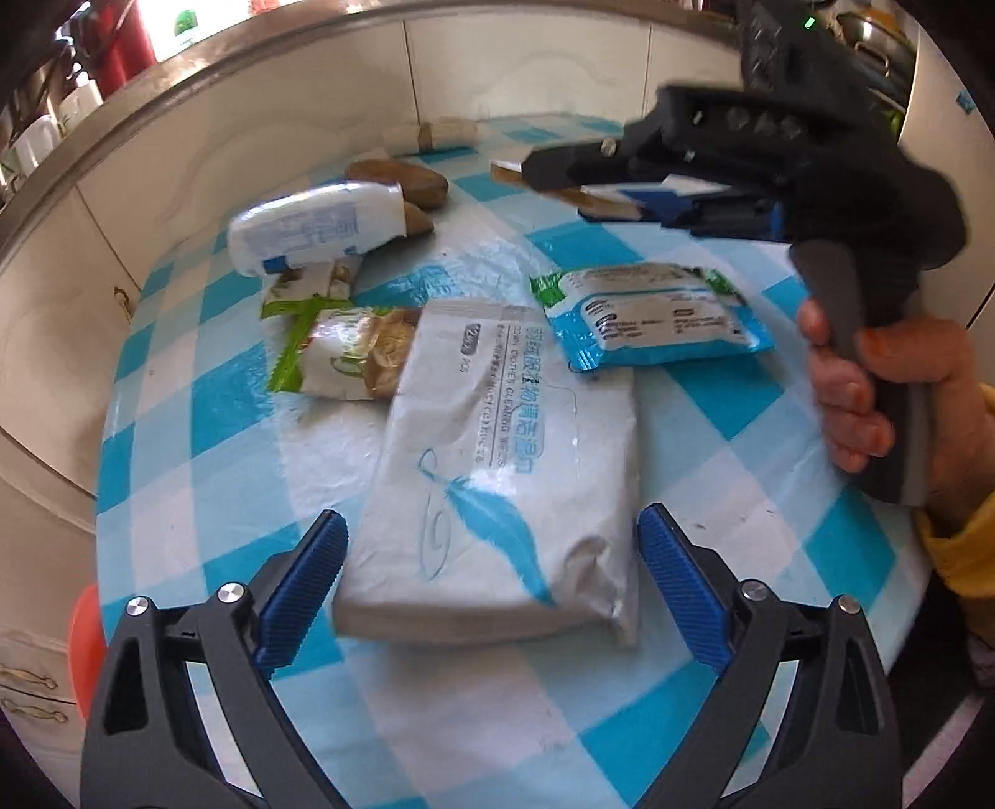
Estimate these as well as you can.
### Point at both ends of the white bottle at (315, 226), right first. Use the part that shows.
(404, 208) and (229, 251)

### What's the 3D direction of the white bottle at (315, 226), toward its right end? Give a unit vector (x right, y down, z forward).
(0.97, -0.17, 0.17)

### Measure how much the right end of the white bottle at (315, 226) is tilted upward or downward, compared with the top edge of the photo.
14° up

